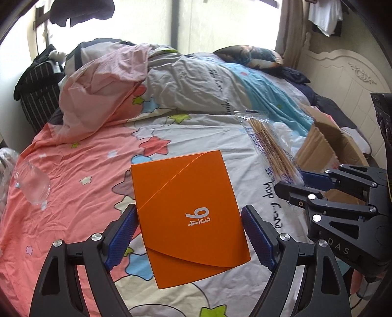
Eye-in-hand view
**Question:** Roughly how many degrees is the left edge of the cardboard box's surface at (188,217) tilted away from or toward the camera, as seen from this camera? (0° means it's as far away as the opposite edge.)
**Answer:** 8° toward the camera

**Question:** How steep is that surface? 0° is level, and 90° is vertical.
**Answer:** 18°

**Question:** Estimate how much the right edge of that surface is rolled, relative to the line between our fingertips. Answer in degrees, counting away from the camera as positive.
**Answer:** 8

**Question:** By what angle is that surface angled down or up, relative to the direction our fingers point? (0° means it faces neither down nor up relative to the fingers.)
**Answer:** 37° up

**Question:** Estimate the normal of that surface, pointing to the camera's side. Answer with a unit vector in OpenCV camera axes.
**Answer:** [0.18, -0.42, -0.89]

